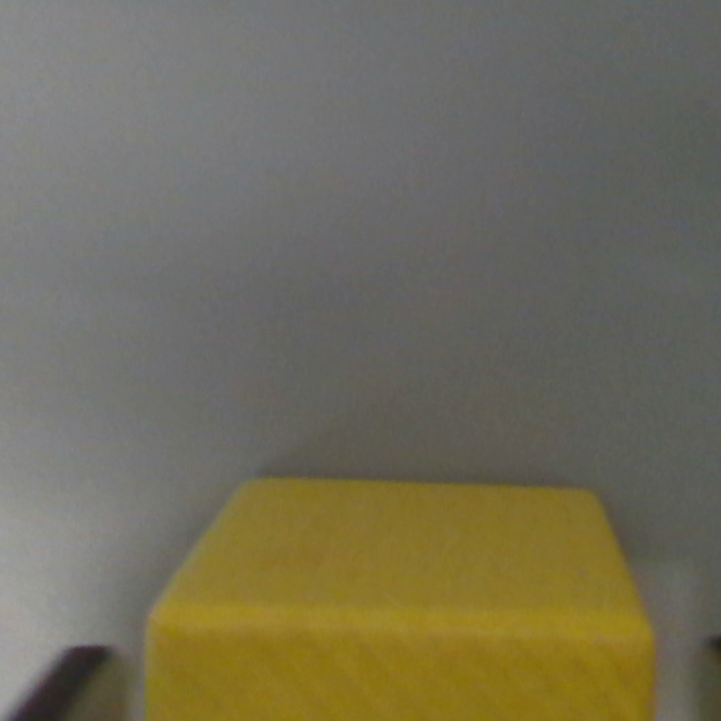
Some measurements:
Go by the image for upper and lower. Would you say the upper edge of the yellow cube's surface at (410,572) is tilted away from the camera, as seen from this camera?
yes
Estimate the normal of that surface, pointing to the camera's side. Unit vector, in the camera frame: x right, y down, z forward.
(0.03, -0.98, -0.19)
